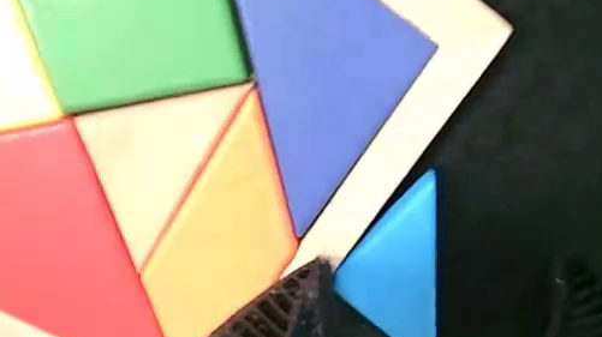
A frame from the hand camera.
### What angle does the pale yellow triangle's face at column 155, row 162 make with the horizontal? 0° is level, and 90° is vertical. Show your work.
Normal (right, down, forward): [-0.13, 0.28, -0.95]
Up: [-0.12, 0.30, -0.95]
Result: 1 degree

